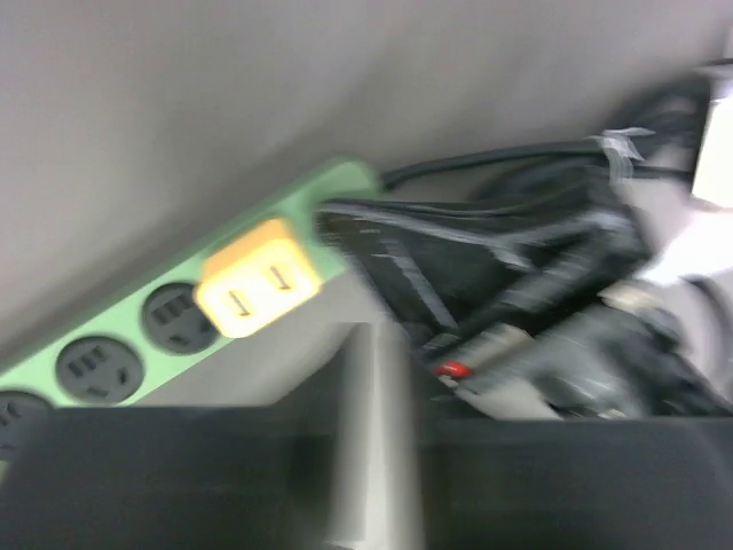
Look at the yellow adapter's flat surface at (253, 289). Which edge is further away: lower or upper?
lower

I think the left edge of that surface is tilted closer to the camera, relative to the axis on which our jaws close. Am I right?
yes

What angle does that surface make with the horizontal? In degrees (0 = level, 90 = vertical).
2°

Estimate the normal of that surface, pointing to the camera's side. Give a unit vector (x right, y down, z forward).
(0.25, 0.33, -0.91)

